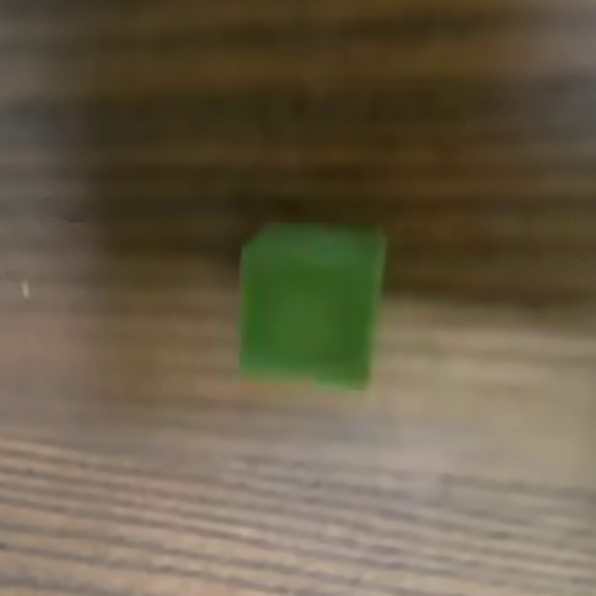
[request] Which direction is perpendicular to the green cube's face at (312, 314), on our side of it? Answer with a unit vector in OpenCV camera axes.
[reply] [-0.14, 0.18, -0.97]
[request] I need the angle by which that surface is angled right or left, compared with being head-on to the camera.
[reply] 7° left.
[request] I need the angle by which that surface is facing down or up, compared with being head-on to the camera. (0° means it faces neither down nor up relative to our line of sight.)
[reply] 12° down.
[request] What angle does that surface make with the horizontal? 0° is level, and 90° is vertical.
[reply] 4°.
